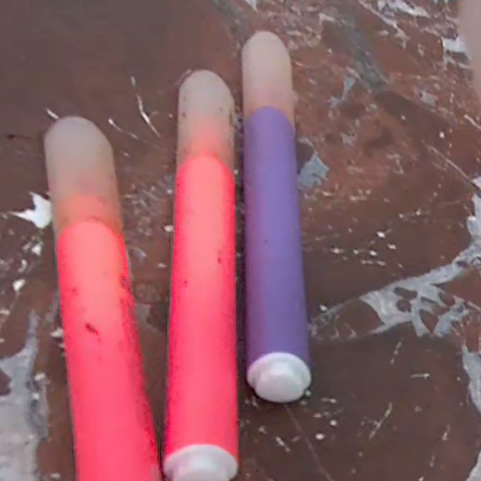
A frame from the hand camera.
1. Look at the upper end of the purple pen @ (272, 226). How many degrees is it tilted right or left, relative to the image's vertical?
left by 2 degrees
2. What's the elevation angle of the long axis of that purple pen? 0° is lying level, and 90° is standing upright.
0 degrees
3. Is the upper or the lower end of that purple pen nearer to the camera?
lower
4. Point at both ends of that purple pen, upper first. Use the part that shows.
(265, 32) and (278, 401)
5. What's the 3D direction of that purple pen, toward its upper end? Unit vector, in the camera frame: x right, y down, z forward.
x=0.03, y=-0.71, z=0.71
